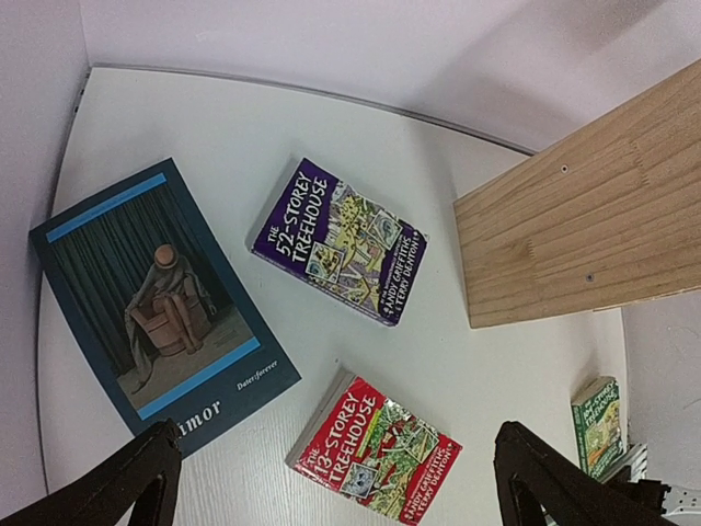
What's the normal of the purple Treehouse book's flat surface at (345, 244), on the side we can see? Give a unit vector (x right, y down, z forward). [0.41, -0.20, -0.89]
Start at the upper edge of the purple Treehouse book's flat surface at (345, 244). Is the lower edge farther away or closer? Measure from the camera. closer
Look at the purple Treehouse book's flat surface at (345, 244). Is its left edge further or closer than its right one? closer
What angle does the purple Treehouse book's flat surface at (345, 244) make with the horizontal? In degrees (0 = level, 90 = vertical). 2 degrees
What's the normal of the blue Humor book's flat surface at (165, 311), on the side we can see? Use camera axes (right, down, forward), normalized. [0.41, -0.22, -0.88]
